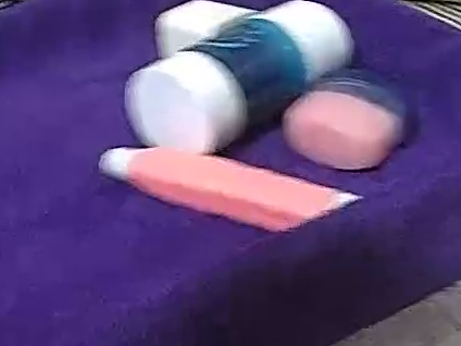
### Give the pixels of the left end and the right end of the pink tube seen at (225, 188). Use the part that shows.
(100, 163) and (348, 220)

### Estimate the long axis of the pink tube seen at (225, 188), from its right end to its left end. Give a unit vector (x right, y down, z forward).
(-0.88, -0.21, 0.42)

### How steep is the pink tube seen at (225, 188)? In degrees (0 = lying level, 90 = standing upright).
0 degrees.

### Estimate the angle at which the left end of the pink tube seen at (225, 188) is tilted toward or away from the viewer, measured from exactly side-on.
Away by 26 degrees.

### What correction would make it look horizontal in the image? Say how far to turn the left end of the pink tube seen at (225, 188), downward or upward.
Turn it down by 13 degrees.

